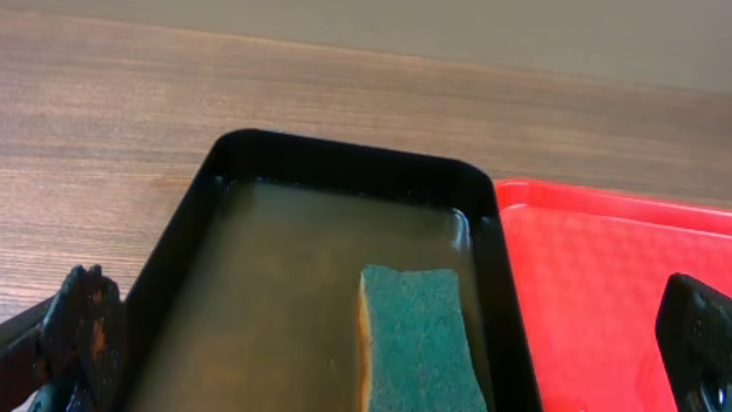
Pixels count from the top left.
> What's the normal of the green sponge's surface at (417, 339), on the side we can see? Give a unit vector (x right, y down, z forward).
x=0.11, y=-0.75, z=-0.66
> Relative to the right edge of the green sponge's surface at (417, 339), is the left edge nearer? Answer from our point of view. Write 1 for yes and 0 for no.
1
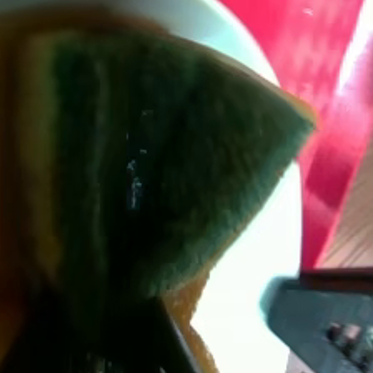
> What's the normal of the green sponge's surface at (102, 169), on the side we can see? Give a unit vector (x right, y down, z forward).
x=0.42, y=0.08, z=-0.90
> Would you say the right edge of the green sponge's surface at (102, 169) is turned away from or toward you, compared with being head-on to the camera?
Away
